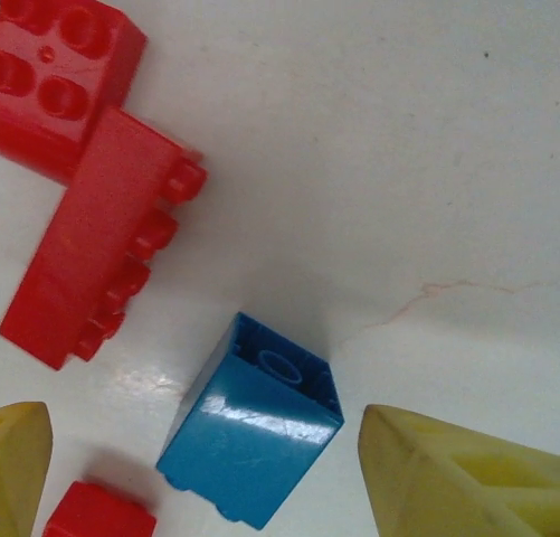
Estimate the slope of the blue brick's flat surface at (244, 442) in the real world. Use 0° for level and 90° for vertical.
0 degrees
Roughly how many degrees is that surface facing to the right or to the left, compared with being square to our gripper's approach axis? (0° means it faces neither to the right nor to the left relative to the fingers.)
to the left by 9 degrees
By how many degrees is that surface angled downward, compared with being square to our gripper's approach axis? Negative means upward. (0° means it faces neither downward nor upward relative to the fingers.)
-14
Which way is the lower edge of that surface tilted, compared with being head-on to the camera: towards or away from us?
away from us
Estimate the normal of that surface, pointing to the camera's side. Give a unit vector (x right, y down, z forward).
(0.01, 0.22, -0.98)
